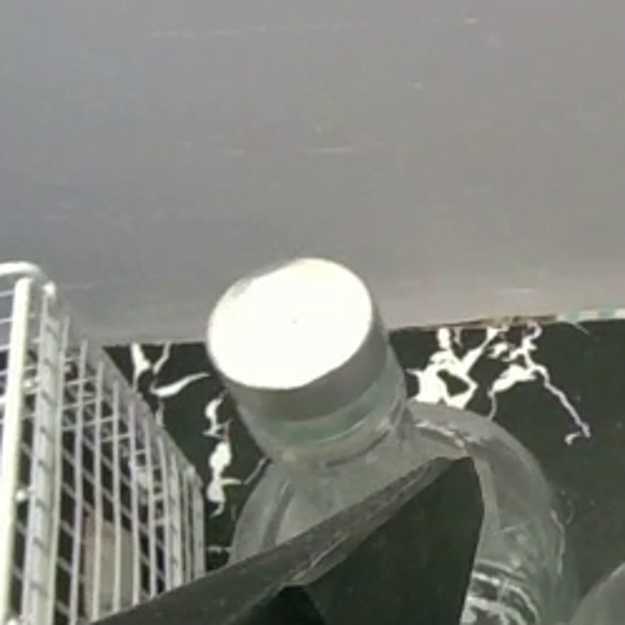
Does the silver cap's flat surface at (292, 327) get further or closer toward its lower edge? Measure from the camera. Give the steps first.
Normal (right, down, forward): x=-0.20, y=-0.56, z=-0.81
Result: closer

